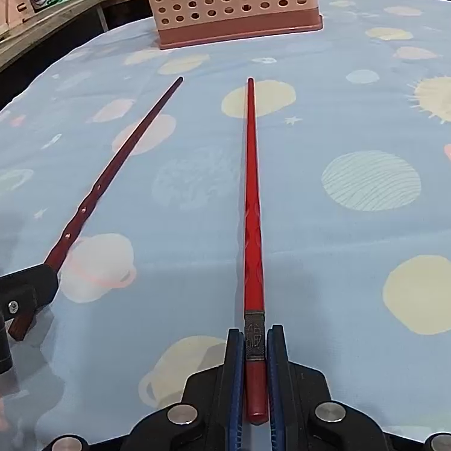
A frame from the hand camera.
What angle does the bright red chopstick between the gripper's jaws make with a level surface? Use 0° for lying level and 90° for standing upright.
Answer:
2 deg
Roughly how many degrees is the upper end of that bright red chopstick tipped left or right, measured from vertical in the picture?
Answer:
1 deg left
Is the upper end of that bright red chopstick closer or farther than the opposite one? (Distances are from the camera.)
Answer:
Farther
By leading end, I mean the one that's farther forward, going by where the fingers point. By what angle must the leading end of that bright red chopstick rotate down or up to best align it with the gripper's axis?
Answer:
Turn it 32 deg down
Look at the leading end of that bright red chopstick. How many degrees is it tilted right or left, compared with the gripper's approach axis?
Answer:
1 deg left
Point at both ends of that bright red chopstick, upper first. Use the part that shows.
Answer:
250,78 and 256,424
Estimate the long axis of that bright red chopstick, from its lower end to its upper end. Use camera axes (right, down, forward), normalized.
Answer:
x=0.04, y=-0.69, z=0.72
